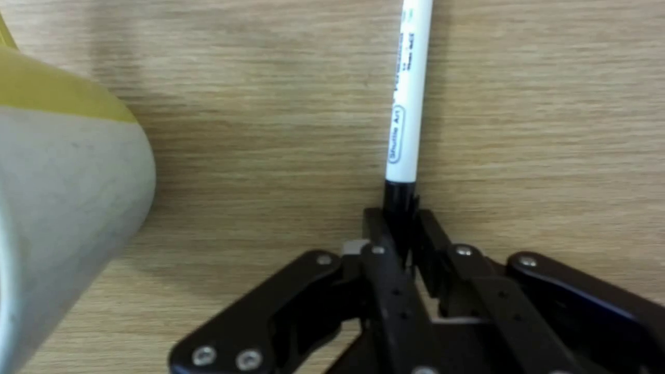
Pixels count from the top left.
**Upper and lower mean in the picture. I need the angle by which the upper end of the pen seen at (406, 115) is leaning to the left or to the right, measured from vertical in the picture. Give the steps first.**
Ends: upper (415, 0); lower (398, 218)
Result: 4° right

